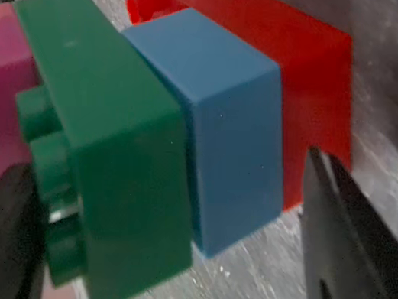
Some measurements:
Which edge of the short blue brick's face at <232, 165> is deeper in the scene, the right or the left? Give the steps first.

Normal (right, down, forward): [0.53, 0.46, -0.71]
Result: the right edge

